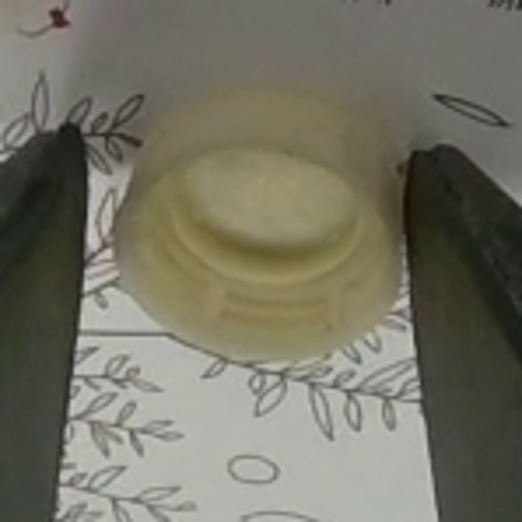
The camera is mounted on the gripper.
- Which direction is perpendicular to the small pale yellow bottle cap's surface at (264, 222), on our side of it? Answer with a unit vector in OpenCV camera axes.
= (-0.08, 0.42, -0.90)
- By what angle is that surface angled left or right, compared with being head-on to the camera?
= left by 5 degrees
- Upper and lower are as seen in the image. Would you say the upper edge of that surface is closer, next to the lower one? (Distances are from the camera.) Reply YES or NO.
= YES
